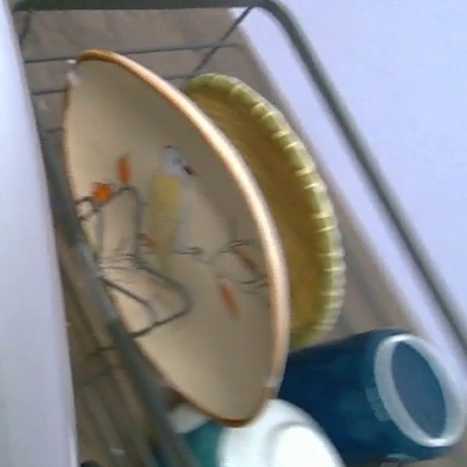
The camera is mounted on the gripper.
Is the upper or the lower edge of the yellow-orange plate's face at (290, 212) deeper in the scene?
Lower.

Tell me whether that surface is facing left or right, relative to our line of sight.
Left.

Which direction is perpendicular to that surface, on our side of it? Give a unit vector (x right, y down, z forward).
[-0.82, 0.39, -0.42]

